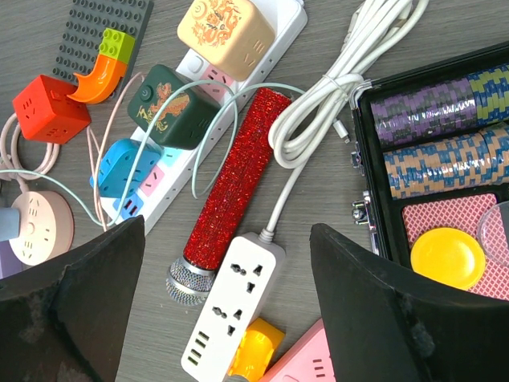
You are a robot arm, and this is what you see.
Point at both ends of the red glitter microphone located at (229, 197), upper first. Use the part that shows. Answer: (274, 91) and (182, 304)
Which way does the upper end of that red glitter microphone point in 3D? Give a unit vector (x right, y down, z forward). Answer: x=0.40, y=-0.91, z=-0.13
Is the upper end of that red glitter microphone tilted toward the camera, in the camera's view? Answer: Yes
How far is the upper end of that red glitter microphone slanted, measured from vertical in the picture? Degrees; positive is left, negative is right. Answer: -23
